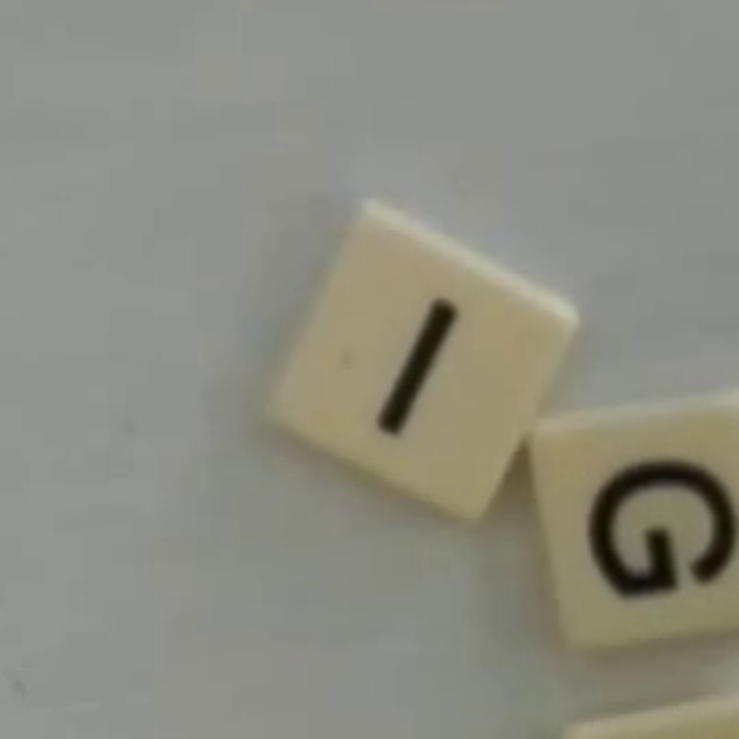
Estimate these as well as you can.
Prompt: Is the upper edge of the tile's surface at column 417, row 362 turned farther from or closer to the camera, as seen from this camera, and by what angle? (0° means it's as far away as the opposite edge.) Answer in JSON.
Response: {"direction": "closer", "degrees": 7}

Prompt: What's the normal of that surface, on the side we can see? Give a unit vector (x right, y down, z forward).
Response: (-0.10, 0.13, -0.99)

